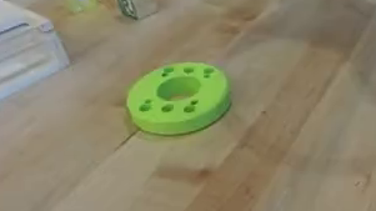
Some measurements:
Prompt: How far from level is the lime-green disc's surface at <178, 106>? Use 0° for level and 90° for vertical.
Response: 1°

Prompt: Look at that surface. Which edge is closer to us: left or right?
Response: right

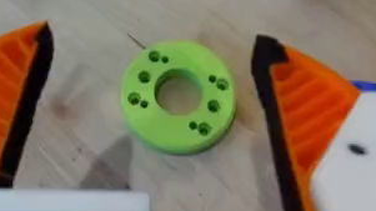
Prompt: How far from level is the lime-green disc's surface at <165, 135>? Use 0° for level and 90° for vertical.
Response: 1°

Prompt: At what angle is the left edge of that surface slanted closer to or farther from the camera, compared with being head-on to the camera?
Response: 0°

